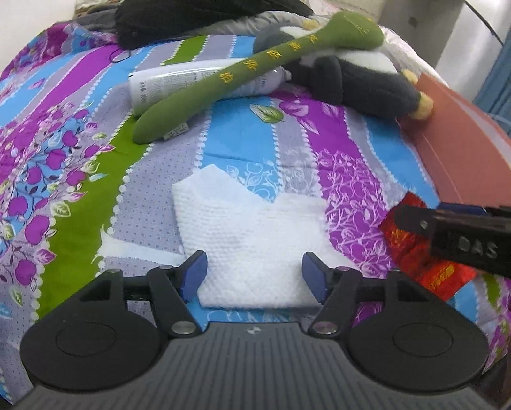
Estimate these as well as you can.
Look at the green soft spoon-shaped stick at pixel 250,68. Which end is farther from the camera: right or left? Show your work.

Ends: right 378,22; left 132,139
Axis, left to right (right, down, forward): x=0.78, y=-0.60, z=0.19
Result: the right end

